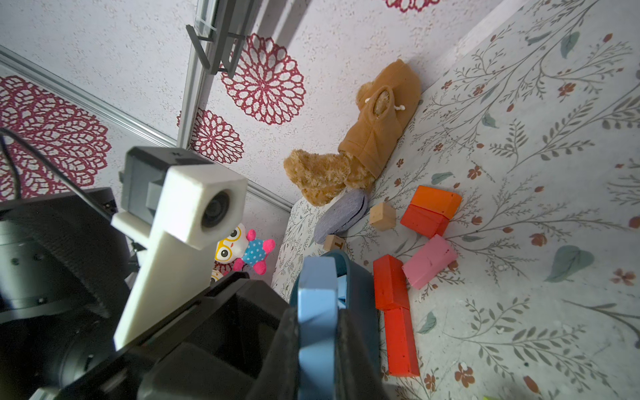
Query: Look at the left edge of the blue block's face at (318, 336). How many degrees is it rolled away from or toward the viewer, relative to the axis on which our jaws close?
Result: Toward by 2 deg.
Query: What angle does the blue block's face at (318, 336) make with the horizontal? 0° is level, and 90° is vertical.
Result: 72 deg.
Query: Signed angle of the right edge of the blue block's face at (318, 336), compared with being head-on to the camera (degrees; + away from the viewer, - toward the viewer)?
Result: 2
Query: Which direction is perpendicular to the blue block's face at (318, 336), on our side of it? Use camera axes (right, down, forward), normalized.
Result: x=0.04, y=0.07, z=-1.00
